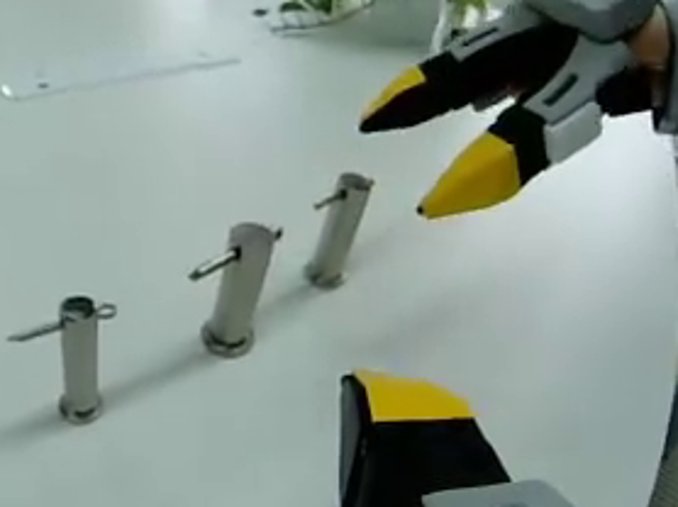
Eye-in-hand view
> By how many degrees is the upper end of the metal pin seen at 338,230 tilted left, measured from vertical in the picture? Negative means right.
-19
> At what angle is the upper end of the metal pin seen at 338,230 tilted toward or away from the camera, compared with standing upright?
Away from the camera by 2 degrees
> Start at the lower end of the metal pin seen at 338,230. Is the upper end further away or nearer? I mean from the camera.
Nearer
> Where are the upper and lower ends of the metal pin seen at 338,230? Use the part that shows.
356,174 and 319,286
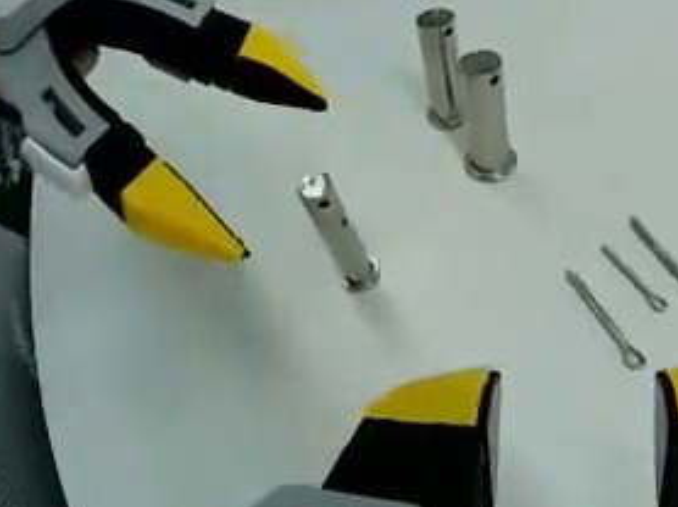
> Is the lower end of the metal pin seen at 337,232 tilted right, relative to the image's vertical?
Yes
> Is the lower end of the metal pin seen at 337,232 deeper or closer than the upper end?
Deeper
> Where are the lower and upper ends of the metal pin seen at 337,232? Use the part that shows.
369,288 and 308,174
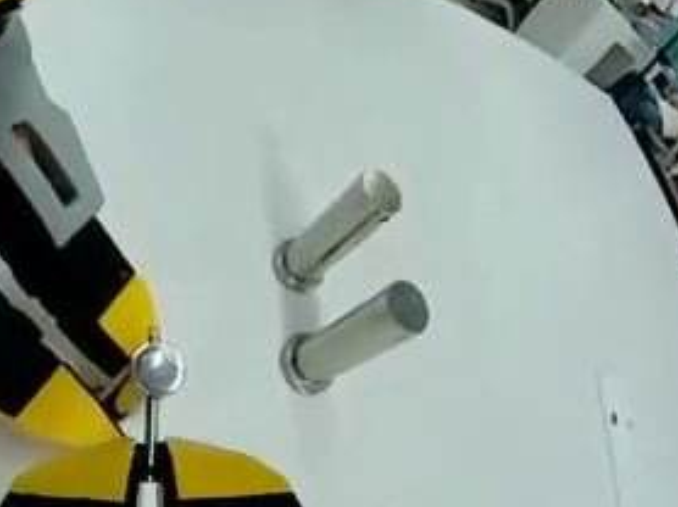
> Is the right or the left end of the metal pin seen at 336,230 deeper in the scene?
The left end
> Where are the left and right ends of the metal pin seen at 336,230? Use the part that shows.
280,280 and 391,179
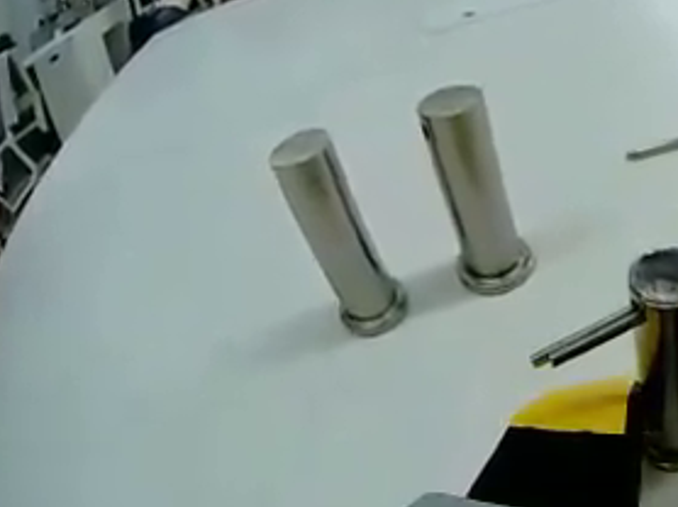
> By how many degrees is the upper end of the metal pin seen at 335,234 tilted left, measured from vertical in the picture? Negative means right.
26
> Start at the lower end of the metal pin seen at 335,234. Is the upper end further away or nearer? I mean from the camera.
Nearer
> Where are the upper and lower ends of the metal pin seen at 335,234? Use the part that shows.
291,135 and 387,329
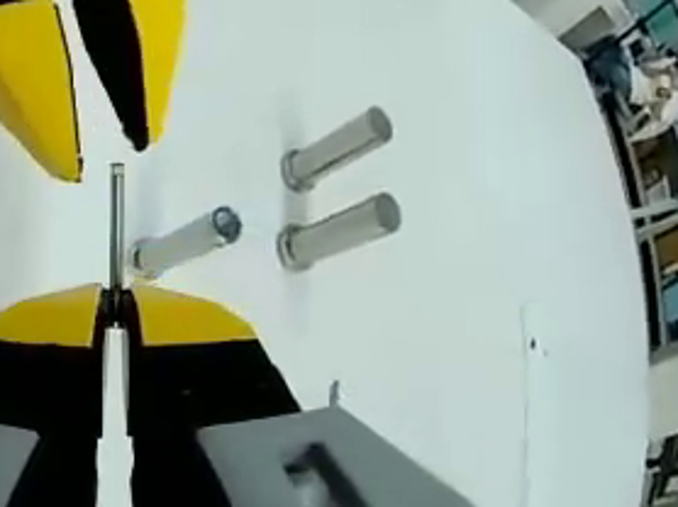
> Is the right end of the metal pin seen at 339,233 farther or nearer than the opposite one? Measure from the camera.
Nearer
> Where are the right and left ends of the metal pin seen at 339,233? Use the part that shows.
399,209 and 277,253
